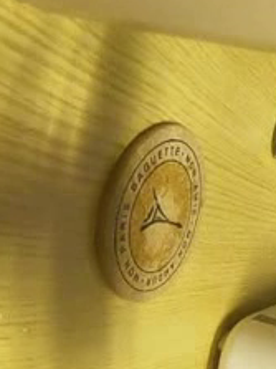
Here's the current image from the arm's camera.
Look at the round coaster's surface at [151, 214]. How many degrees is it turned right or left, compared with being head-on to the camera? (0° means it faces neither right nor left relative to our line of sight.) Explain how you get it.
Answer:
Normal (right, down, forward): [0.82, 0.17, -0.54]
Result: Right by 59°.
